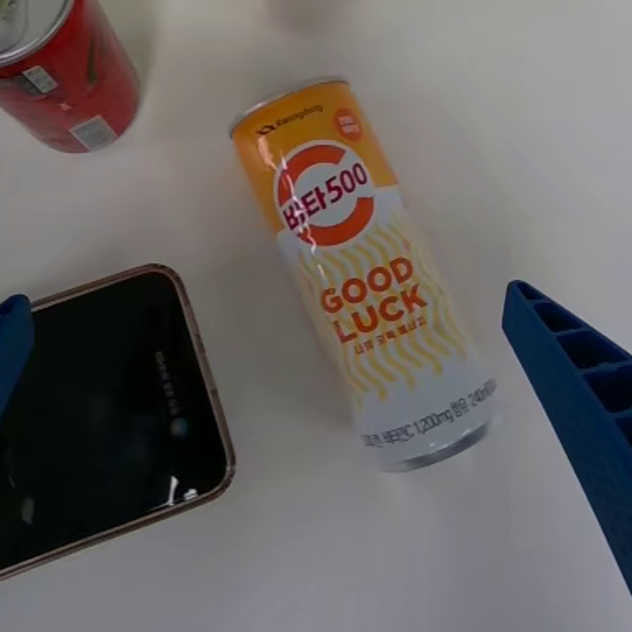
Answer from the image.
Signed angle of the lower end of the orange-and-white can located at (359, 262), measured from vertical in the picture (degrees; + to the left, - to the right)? -26
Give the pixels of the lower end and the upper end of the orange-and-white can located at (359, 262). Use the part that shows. (453, 453) and (278, 95)
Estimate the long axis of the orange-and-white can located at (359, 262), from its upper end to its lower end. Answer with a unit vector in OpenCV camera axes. [0.43, 0.90, 0.03]
